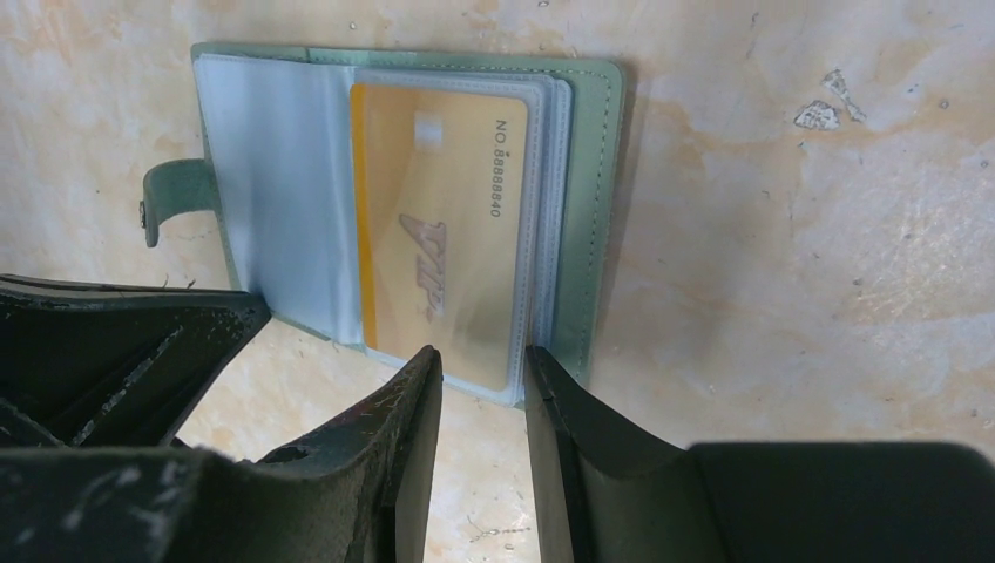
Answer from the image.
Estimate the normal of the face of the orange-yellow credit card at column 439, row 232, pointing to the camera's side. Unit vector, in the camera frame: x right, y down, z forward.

(-0.47, 0.31, -0.82)

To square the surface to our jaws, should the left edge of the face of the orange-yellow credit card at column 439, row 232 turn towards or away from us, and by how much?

Turn it towards us by 29°

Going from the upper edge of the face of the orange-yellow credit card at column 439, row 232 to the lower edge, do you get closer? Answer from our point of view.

No

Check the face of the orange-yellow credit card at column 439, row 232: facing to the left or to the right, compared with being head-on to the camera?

Left

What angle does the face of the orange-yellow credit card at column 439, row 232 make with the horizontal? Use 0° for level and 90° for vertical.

1°

